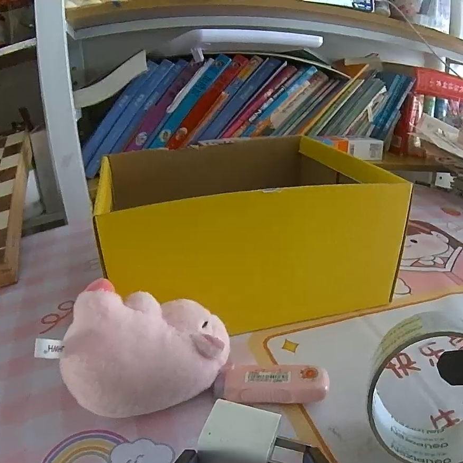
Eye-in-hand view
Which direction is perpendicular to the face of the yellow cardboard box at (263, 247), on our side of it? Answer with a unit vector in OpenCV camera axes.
(0.26, 0.38, -0.89)

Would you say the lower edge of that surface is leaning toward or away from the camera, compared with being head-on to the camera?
Away from the camera.

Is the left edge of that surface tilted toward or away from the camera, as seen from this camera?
Toward the camera.

